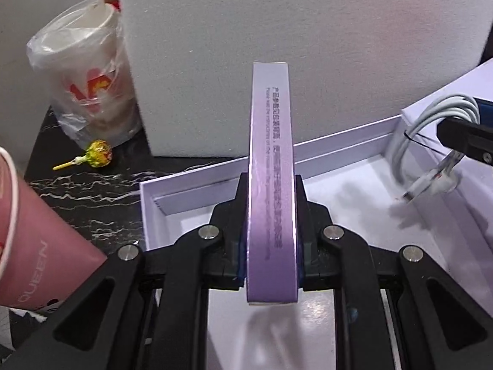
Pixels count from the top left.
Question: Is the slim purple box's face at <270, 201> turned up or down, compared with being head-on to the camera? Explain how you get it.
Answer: Normal (right, down, forward): (-0.04, -0.31, -0.95)
Result: Up.

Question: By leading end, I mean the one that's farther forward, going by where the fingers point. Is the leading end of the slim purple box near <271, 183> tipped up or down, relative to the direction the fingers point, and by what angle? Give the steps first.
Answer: Ends: upper <272, 62>; lower <269, 302>
Axis, lower to upper (right, down, forward): (0.05, -0.95, 0.31)
Fingers: (0.07, -0.51, 0.86)
Result: 41 degrees up.

